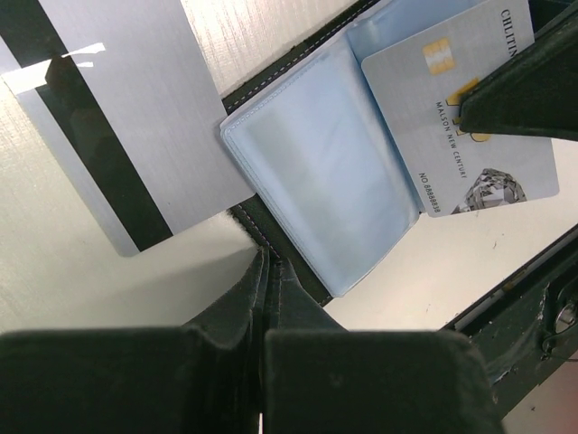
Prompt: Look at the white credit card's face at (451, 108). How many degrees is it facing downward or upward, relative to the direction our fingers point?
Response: 5° upward

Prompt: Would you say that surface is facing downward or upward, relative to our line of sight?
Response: downward

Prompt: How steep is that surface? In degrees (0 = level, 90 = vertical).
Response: 54°

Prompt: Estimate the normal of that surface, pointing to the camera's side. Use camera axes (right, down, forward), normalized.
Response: [-0.33, 0.67, -0.67]

